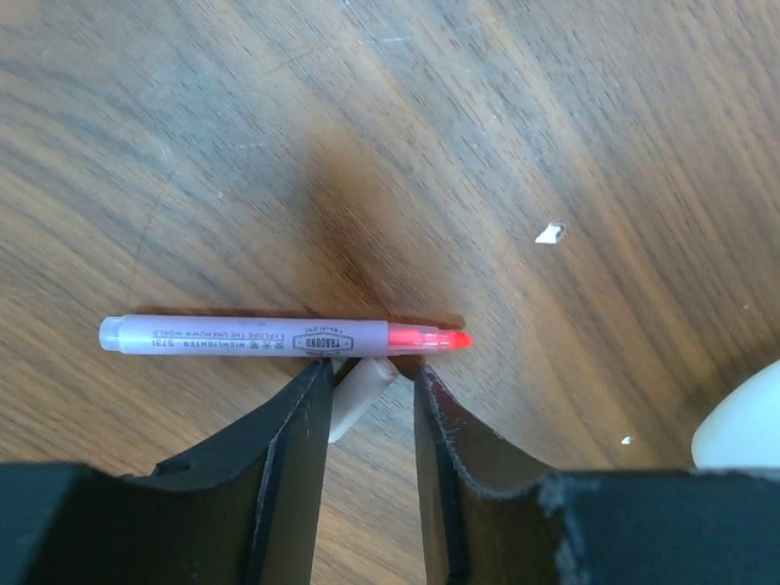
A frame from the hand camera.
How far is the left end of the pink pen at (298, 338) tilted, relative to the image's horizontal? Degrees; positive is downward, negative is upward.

-1

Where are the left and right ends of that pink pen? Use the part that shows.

(99, 334) and (471, 341)

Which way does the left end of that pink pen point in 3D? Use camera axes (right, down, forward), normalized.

x=-1.00, y=-0.03, z=-0.09

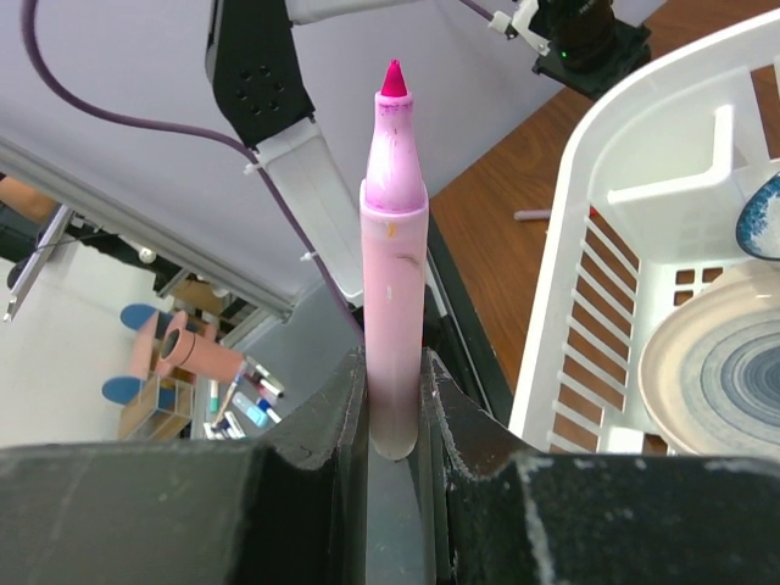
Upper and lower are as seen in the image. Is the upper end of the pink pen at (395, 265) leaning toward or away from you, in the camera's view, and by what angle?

34° toward

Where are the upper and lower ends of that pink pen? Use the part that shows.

(395, 60) and (394, 460)

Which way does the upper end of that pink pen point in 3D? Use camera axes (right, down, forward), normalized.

x=0.00, y=-0.85, z=-0.53

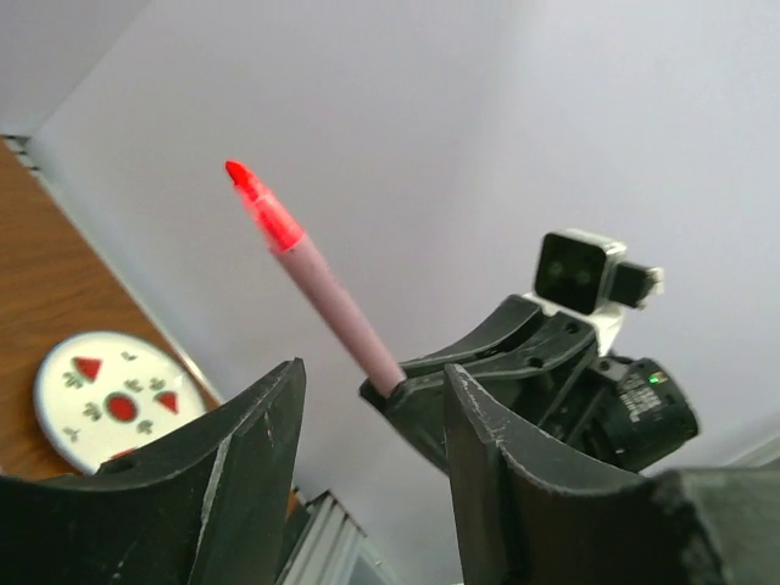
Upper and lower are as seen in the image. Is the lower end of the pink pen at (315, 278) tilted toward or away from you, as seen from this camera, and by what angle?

37° away

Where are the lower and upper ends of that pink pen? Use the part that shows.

(396, 389) and (229, 159)

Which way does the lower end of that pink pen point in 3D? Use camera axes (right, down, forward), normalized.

x=0.39, y=0.66, z=0.64

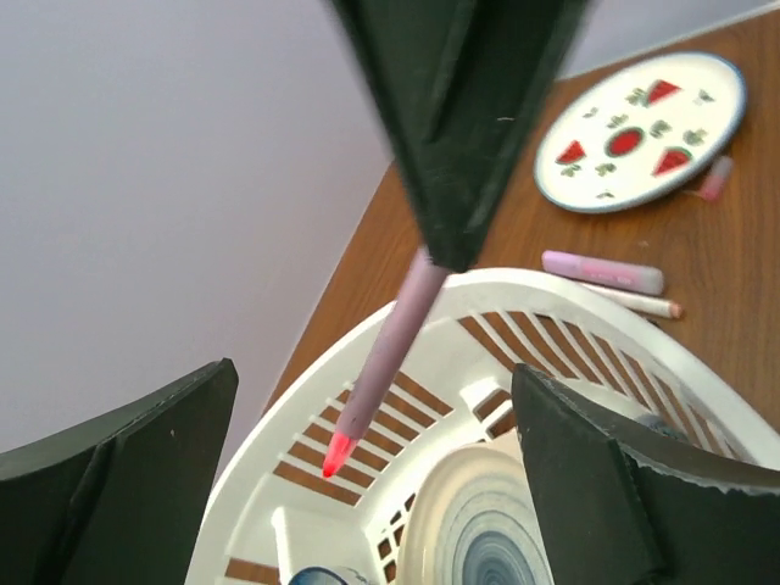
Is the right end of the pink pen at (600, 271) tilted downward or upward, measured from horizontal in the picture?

down

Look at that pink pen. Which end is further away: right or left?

left

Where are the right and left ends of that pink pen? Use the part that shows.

(664, 285) and (541, 260)

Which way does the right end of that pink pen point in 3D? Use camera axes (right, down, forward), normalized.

x=0.56, y=0.22, z=-0.80

